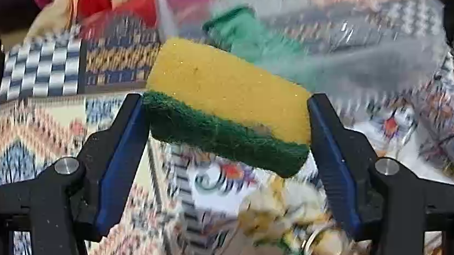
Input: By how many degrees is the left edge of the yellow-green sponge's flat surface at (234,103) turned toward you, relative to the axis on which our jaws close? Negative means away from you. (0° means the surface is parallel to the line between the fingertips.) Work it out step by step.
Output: Normal (right, down, forward): (0.13, -0.28, -0.95)
Line between the fingertips: (1.00, 0.00, 0.01)
Result: 7
